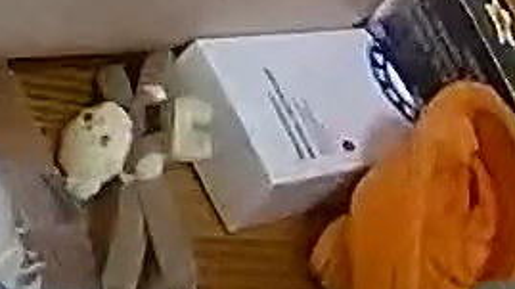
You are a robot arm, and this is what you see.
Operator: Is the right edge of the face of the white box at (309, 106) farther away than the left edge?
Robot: Yes
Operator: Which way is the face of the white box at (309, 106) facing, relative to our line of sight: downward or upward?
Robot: Upward
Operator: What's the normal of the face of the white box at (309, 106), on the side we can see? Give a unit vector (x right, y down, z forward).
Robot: x=0.60, y=-0.57, z=-0.56
